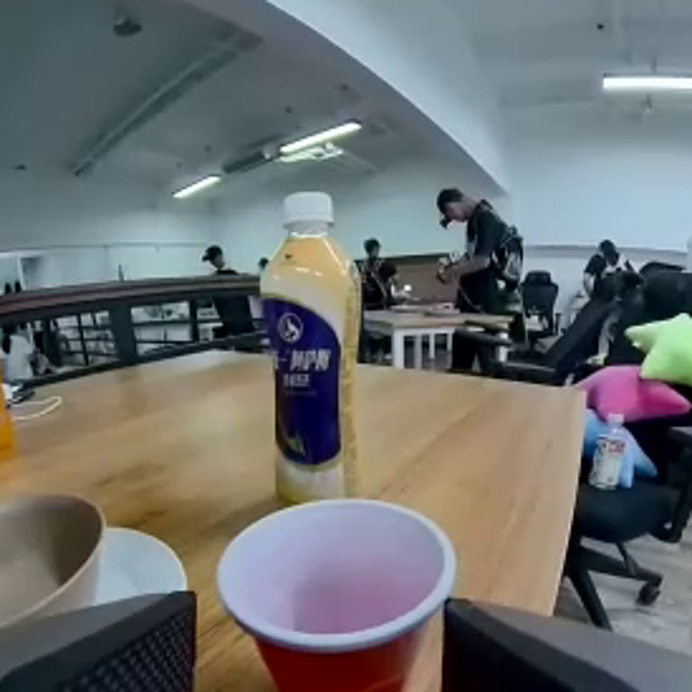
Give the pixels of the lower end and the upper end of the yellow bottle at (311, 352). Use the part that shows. (316, 503) and (305, 193)
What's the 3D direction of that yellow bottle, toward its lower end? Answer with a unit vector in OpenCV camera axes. (0.02, 1.00, 0.08)
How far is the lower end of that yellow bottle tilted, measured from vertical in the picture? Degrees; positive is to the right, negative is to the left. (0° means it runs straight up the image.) 2
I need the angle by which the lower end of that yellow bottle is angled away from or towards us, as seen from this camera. Away from us by 7°.
